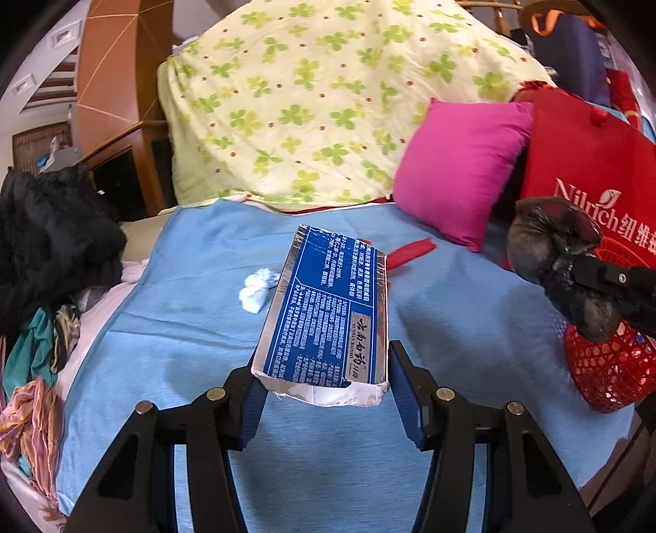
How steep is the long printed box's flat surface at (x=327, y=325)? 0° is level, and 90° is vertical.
28 deg
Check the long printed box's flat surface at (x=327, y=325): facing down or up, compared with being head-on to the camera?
Up
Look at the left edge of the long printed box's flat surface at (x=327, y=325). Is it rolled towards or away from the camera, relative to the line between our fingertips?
Towards the camera
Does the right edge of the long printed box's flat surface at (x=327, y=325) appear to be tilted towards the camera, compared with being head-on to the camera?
No
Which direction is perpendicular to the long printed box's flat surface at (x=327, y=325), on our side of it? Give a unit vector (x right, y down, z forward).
[0.30, -0.66, -0.69]
